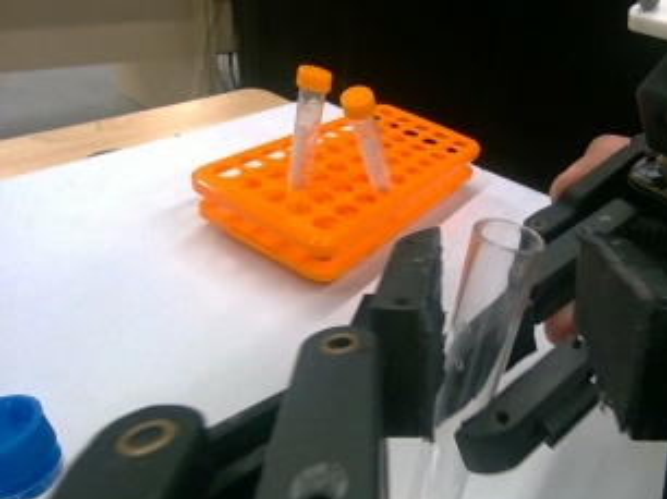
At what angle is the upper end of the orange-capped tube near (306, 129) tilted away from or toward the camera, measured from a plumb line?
Away by 2°.
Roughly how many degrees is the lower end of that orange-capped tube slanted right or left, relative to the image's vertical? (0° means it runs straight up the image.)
Left by 9°.
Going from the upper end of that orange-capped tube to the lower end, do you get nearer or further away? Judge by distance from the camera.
Further away.
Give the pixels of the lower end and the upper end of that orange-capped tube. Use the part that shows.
(297, 189) and (315, 66)
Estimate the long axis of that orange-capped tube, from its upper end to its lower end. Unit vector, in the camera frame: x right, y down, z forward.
x=-0.16, y=0.81, z=0.56
